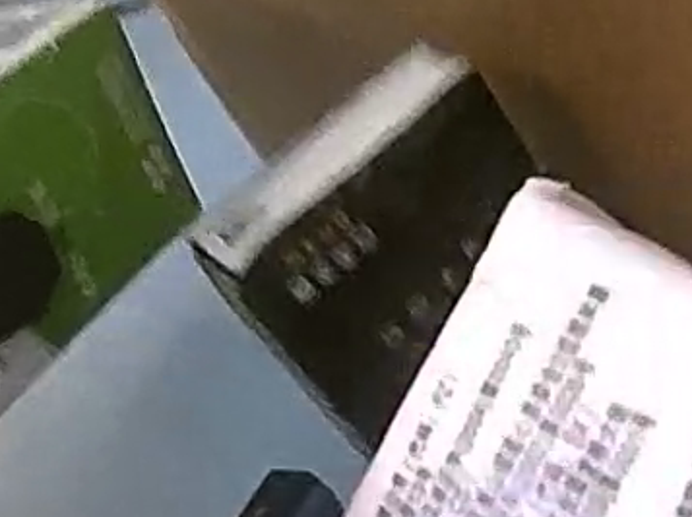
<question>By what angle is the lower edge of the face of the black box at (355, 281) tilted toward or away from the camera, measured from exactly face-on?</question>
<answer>away by 23 degrees</answer>
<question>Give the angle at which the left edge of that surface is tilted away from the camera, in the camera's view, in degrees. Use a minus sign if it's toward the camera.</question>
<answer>-23</answer>
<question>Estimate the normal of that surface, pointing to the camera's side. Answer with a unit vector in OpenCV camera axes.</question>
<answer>x=0.36, y=0.35, z=-0.86</answer>
